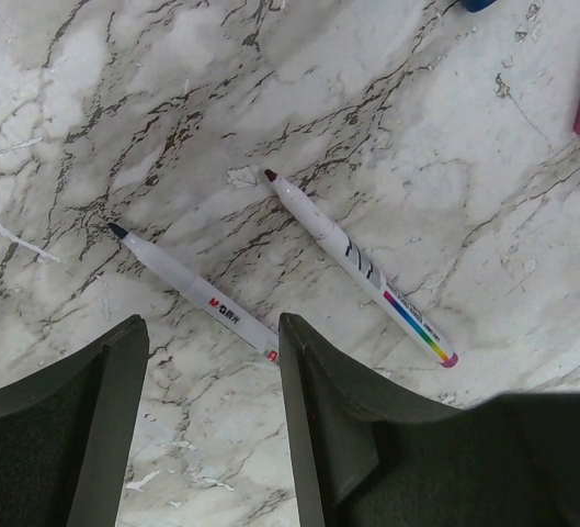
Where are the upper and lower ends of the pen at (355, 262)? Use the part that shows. (265, 170) and (454, 365)
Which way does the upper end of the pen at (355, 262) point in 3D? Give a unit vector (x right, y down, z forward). [-0.64, -0.59, -0.49]
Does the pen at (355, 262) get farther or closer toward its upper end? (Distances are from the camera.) closer
